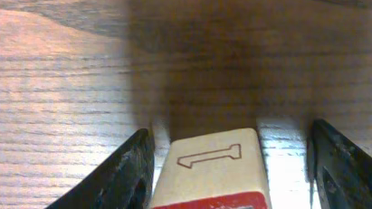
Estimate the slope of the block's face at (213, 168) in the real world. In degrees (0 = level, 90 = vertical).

81 deg

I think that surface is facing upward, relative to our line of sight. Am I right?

Yep

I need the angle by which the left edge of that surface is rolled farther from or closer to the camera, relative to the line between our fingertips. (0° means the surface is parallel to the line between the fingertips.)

9 deg farther from the camera

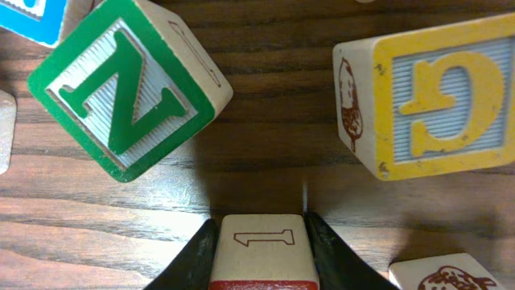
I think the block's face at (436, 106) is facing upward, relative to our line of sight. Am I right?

Nope

